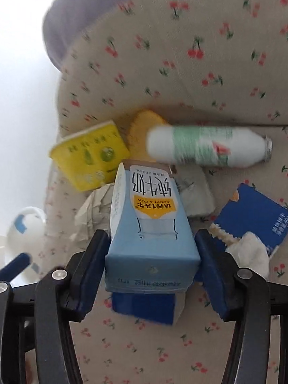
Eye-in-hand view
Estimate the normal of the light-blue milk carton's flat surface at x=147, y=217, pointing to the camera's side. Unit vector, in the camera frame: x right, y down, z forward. (0.13, -0.83, -0.54)
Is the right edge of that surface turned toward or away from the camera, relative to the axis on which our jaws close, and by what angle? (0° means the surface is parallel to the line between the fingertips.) away from the camera by 9 deg
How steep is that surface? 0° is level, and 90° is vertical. 52 deg
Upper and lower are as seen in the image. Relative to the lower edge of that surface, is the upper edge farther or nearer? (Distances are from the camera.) farther
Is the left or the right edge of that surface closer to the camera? the left edge
